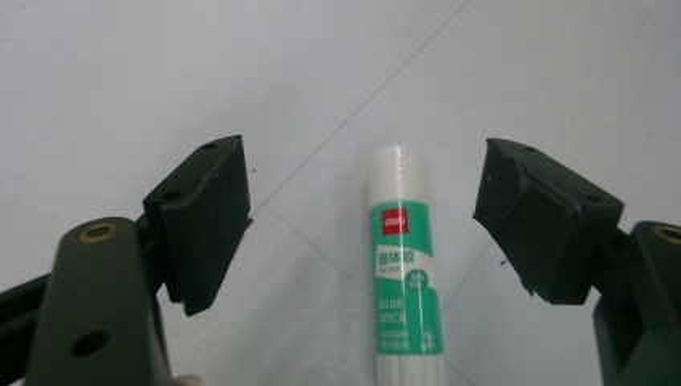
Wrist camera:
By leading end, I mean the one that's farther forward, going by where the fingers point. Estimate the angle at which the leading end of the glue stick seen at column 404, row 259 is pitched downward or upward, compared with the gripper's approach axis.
51° upward
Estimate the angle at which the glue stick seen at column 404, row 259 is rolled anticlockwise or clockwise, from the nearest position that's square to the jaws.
0°
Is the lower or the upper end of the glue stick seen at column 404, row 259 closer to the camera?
the lower end
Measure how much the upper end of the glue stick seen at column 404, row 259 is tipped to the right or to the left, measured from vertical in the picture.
4° to the left
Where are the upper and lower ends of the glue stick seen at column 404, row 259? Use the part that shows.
column 397, row 147 and column 412, row 385
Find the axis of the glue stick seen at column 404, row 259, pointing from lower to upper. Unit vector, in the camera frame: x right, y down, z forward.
(0.00, -0.93, 0.36)
